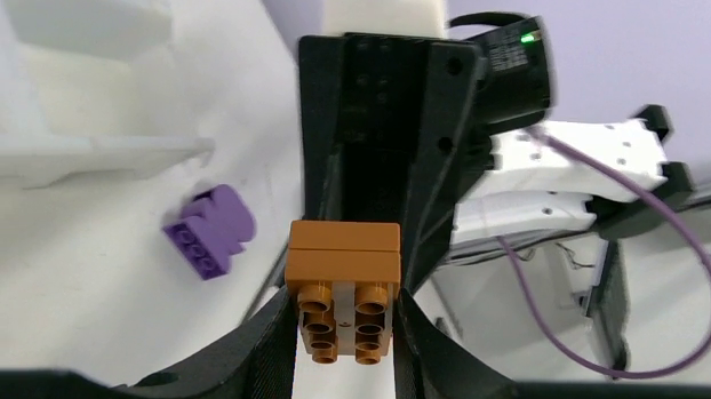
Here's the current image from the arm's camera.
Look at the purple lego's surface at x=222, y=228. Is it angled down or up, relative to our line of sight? Up.
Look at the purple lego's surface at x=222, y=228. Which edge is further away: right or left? The right edge.
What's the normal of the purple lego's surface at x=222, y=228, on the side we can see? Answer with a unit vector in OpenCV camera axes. x=0.86, y=-0.27, z=-0.43
